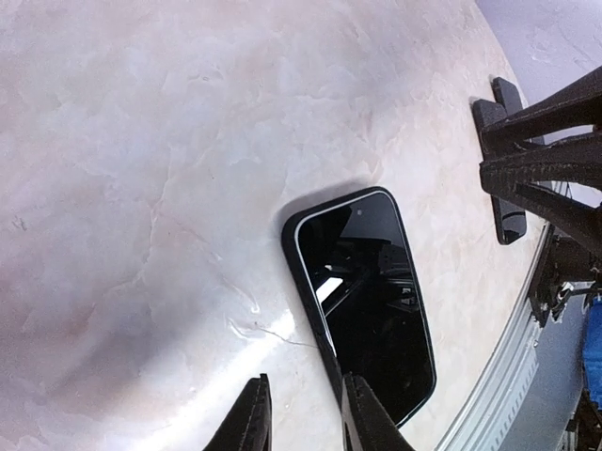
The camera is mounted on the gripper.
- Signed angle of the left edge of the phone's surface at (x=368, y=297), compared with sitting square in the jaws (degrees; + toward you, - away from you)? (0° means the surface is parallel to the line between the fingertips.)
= 31
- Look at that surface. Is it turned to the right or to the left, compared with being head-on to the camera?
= To the right
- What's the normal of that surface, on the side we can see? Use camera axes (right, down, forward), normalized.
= x=0.51, y=-0.08, z=-0.86
